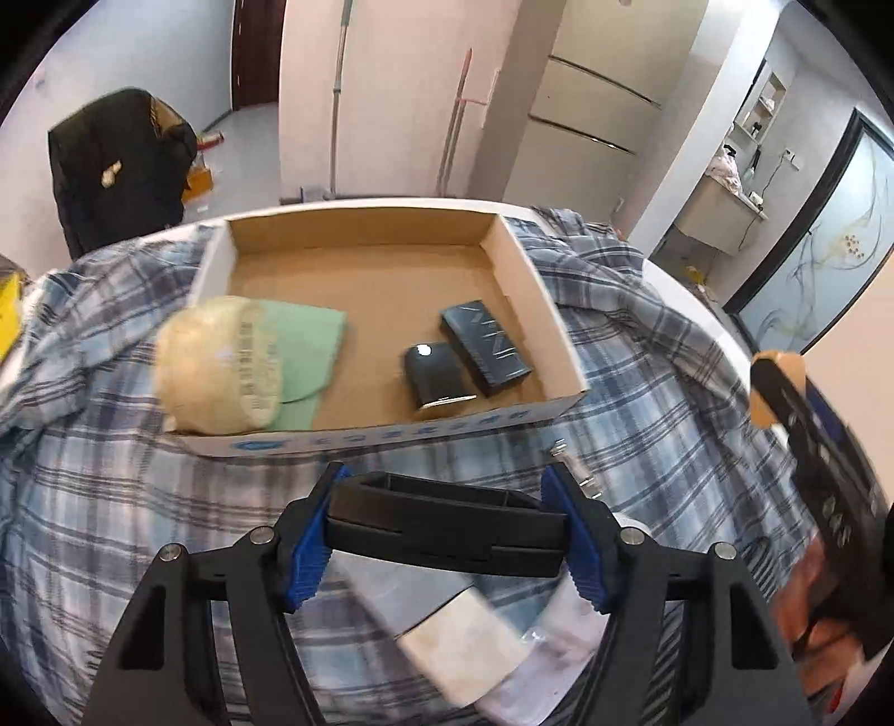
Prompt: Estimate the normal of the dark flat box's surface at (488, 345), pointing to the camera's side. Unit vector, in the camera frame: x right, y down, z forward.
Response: [0.19, -0.55, -0.82]

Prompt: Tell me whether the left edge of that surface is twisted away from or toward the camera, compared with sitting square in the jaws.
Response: toward

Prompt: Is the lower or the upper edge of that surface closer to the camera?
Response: lower

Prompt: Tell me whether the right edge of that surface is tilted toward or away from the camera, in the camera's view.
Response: away

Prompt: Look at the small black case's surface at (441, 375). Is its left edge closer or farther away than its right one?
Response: closer

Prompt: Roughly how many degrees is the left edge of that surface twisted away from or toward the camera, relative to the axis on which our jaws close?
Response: 9 deg toward

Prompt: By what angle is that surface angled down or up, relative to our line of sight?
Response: 32 deg up

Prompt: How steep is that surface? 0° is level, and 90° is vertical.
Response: 2 deg

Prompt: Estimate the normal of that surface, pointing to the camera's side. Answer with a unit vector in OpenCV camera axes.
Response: [0.17, -0.56, -0.81]

